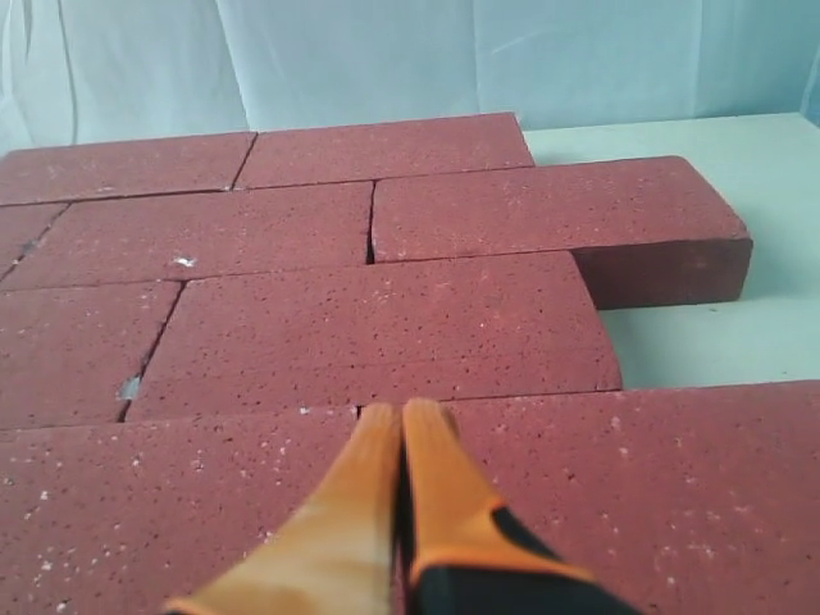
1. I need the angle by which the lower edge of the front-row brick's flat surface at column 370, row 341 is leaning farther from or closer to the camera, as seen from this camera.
closer to the camera by 49°
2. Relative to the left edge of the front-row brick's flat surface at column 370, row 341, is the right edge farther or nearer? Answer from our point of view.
nearer
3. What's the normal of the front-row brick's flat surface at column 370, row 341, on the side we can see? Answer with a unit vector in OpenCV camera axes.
(-0.08, -0.79, -0.61)
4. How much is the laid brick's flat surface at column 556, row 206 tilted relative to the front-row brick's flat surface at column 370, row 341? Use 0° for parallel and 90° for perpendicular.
0°
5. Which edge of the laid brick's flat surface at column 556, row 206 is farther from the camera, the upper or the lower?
the upper edge
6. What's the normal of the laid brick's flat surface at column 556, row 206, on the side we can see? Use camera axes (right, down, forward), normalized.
(-0.08, -0.79, -0.61)
